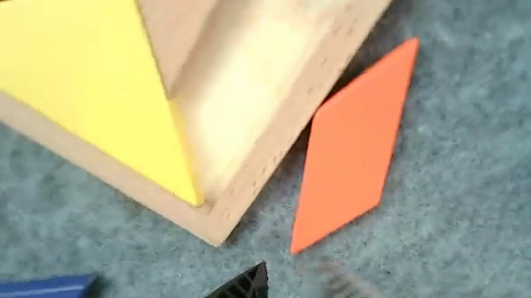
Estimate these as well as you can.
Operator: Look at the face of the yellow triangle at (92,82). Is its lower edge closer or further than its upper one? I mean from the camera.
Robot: Further.
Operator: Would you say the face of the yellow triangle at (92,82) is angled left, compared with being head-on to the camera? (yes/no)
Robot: Yes.
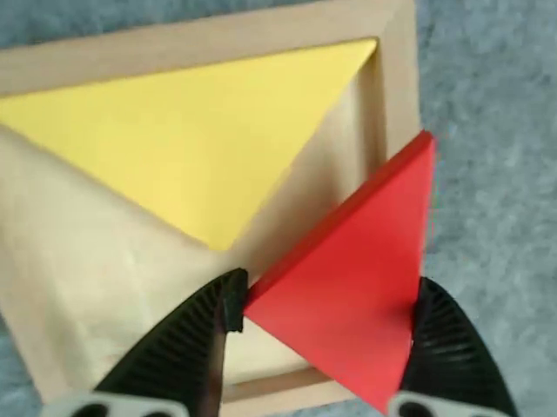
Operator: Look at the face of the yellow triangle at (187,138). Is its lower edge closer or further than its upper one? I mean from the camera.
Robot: Further.
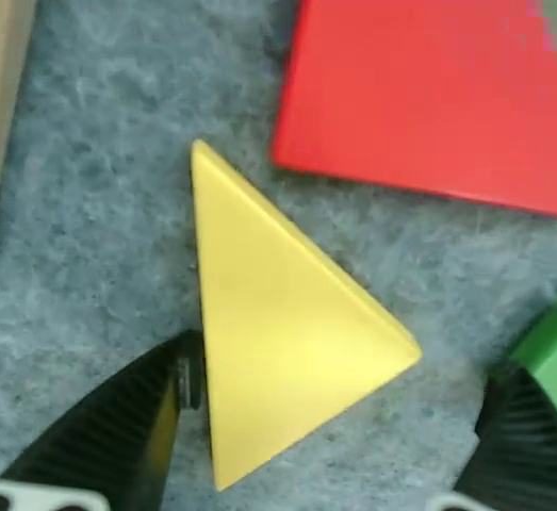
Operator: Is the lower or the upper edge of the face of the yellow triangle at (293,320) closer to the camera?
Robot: Upper.
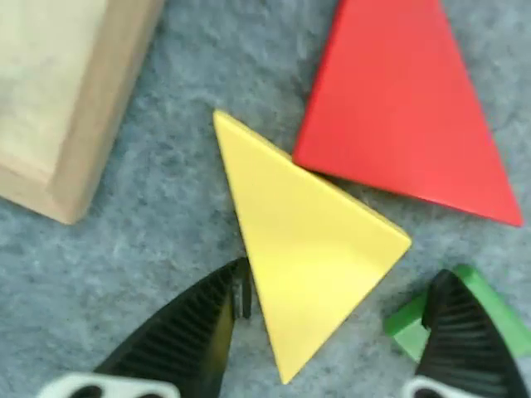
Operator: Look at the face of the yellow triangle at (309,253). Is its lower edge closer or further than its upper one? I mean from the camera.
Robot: Further.
